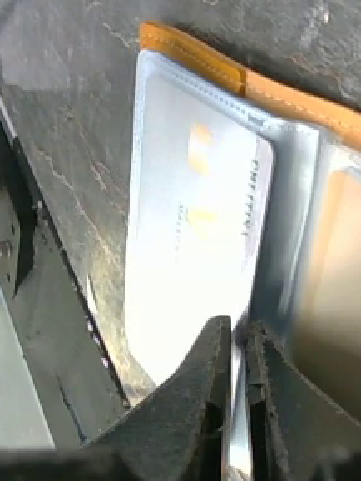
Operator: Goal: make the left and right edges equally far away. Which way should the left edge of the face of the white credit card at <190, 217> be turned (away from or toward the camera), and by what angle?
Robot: Turn it 63 degrees toward the camera
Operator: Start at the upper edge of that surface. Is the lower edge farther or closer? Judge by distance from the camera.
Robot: Farther
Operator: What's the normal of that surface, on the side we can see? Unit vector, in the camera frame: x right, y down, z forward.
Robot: x=-0.88, y=0.17, z=-0.44
